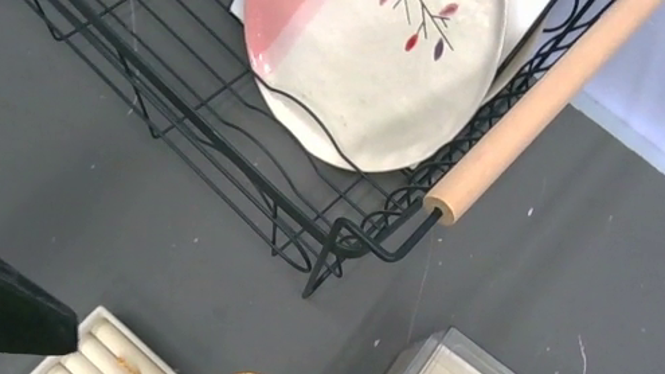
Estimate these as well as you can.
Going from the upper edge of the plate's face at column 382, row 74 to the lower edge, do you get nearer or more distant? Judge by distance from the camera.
more distant
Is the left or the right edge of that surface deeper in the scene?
left
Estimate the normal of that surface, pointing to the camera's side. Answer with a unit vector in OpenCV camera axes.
x=-0.51, y=0.30, z=-0.81
